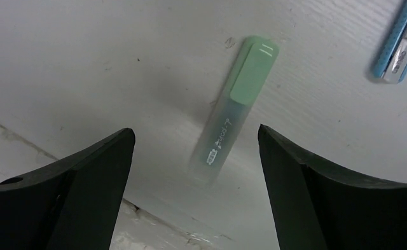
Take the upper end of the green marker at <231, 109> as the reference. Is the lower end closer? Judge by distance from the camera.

No

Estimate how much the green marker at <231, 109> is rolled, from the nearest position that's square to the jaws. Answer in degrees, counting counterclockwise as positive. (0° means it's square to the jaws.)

-24

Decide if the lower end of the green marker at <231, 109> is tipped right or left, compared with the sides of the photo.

Left

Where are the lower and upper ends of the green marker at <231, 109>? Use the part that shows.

<197, 180> and <266, 38>

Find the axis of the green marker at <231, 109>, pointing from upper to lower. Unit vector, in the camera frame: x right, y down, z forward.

[-0.35, 0.80, 0.49]

